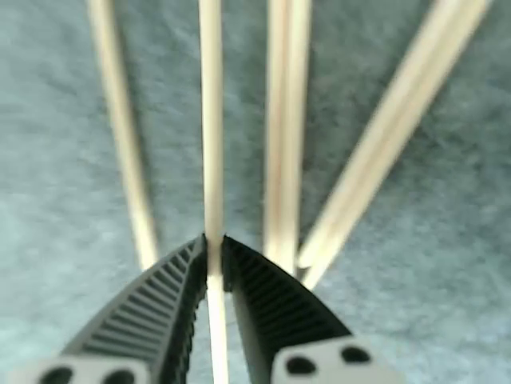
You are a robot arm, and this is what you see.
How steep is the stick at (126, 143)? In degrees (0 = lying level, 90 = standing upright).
0 deg.
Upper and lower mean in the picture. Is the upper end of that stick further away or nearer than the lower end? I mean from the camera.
Nearer.
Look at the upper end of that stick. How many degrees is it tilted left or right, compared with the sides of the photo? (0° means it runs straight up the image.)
Left by 11 deg.
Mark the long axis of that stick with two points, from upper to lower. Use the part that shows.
(99, 0) and (149, 268)
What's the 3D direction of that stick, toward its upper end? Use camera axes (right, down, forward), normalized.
(-0.06, -0.94, -0.34)
